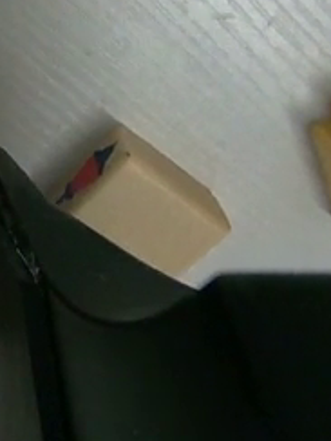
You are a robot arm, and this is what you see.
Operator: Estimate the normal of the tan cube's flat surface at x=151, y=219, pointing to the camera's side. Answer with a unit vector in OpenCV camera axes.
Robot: [0.20, 0.53, -0.82]
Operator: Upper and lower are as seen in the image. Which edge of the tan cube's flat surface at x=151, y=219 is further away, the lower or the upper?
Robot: Lower.
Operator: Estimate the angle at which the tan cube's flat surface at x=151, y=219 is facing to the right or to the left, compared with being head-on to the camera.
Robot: Right by 13 degrees.
